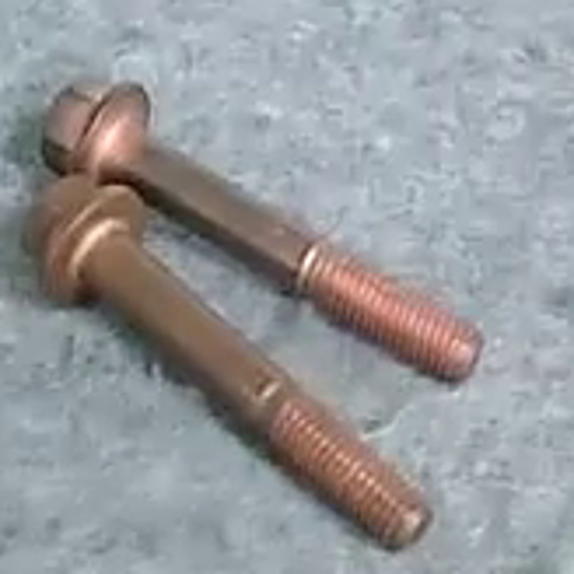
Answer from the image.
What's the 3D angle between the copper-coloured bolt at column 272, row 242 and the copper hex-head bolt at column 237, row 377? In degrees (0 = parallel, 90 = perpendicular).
11 degrees.
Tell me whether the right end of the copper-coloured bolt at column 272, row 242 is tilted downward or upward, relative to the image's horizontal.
Down.
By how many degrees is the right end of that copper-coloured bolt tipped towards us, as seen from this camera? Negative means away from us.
17
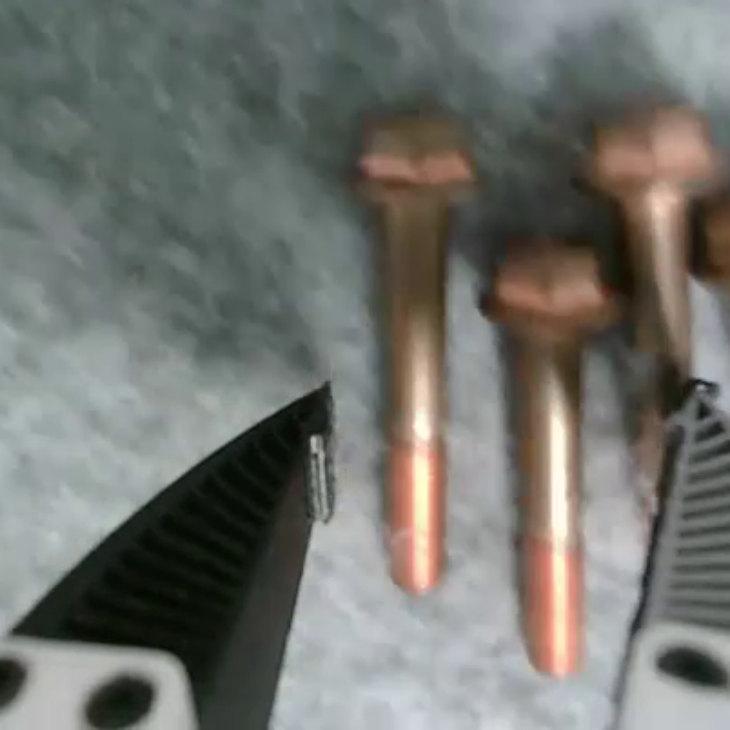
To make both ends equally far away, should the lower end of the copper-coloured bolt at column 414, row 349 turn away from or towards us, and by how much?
Turn it 20 degrees towards us.
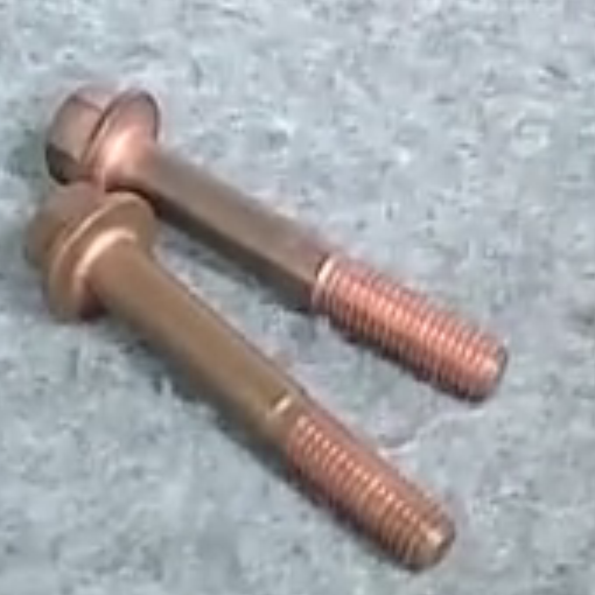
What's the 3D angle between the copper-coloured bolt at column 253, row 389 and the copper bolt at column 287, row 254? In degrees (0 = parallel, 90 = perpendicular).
12 degrees.
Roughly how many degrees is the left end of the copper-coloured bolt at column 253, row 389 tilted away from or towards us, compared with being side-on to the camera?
24 degrees away.
